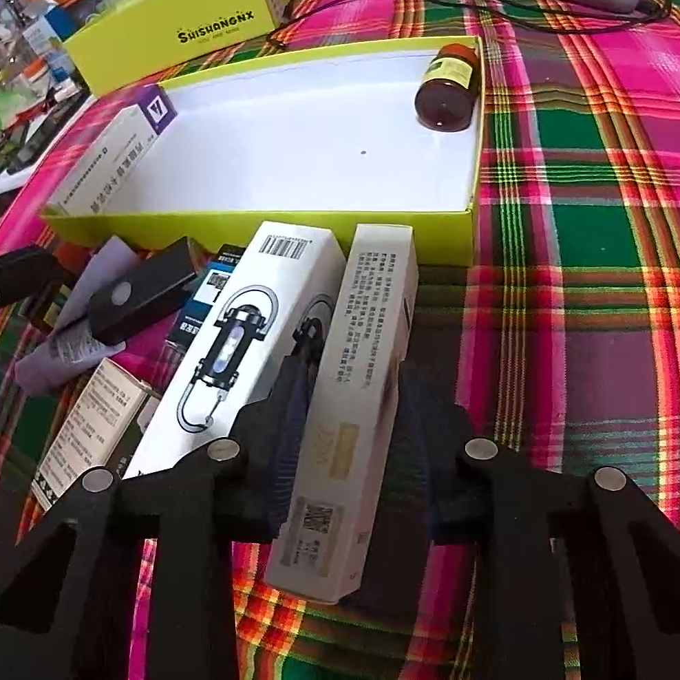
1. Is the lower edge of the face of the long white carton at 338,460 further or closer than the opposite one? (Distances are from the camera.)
Closer.
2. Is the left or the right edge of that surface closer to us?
The right edge.
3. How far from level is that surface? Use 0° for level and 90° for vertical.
2°.
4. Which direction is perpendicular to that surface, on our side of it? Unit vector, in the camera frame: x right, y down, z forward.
[-0.24, -0.44, -0.87]
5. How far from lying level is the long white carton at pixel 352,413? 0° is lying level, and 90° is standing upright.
2°.
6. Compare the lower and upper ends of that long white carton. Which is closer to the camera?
The lower end.
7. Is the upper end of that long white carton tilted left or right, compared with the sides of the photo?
Right.
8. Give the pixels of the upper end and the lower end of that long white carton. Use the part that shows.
391,223 and 311,599
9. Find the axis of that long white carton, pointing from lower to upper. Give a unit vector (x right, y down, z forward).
[0.21, -0.88, 0.42]
